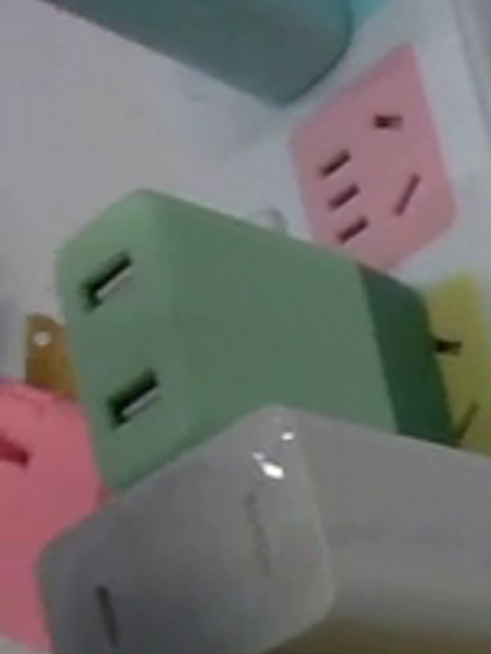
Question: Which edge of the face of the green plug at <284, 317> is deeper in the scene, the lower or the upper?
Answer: Upper

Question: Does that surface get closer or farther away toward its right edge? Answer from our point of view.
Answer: Farther away

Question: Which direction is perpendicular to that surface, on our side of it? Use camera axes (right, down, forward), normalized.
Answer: (0.53, -0.48, -0.69)

